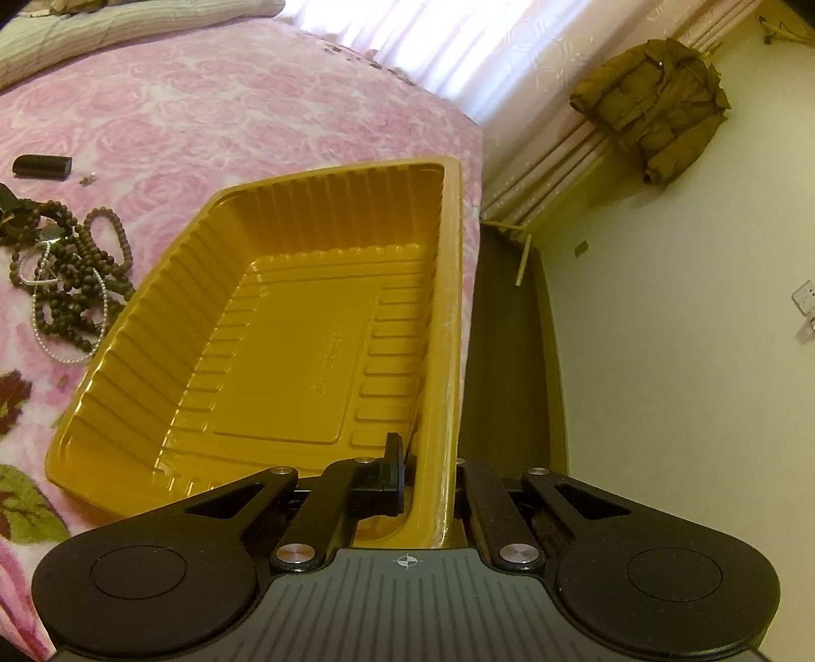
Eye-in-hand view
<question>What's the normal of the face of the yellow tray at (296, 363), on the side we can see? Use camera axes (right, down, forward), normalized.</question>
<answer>x=-0.13, y=-0.65, z=-0.75</answer>
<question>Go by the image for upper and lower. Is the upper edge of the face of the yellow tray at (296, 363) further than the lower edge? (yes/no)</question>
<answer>Yes.</answer>
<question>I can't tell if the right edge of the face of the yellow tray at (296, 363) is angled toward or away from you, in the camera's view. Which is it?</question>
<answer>Toward me.</answer>
